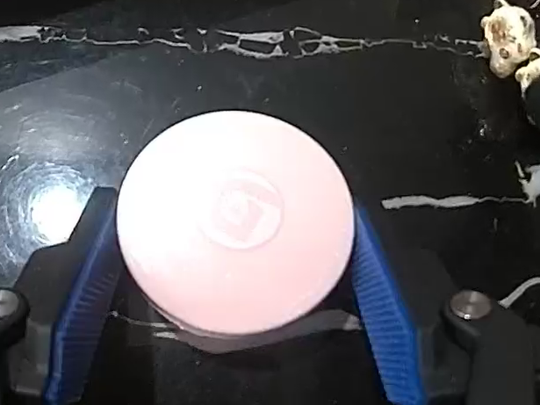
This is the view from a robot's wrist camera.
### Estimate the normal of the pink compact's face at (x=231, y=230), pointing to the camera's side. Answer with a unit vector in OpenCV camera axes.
[0.12, -0.33, -0.94]

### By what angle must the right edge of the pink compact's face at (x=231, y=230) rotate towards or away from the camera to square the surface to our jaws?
Turn it towards the camera by 3 deg

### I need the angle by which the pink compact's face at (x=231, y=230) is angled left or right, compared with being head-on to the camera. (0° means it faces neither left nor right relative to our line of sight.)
Right by 3 deg

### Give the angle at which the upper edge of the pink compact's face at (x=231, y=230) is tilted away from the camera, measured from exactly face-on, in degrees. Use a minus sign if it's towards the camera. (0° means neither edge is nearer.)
16

